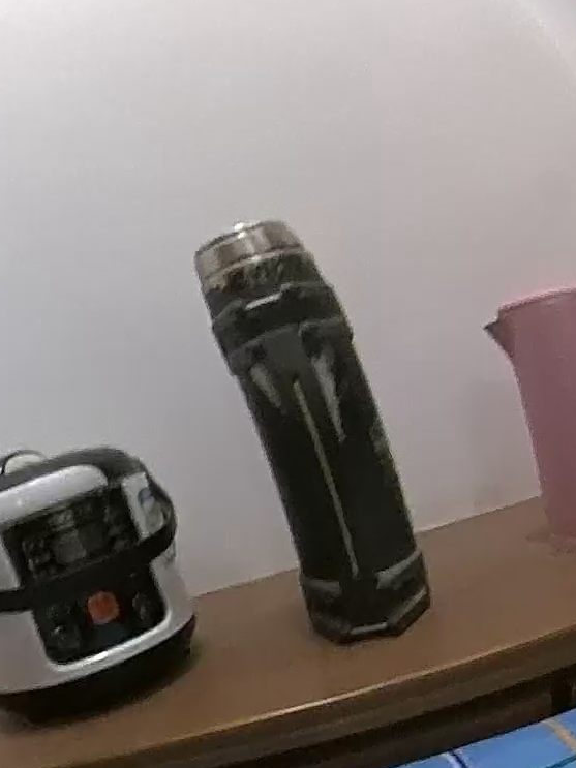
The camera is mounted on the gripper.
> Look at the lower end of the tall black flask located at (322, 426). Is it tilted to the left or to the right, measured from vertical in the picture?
to the right
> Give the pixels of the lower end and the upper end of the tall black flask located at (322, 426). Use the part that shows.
(380, 637) and (234, 227)
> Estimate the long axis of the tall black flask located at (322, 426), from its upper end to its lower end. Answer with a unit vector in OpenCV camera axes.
[0.34, 0.94, -0.06]
